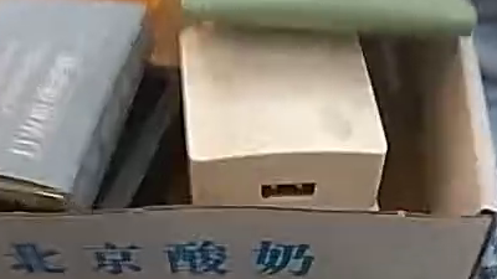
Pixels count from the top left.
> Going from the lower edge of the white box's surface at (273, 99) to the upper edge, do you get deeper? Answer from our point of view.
Yes
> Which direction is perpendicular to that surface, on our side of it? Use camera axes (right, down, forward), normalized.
(-0.01, -0.70, -0.72)
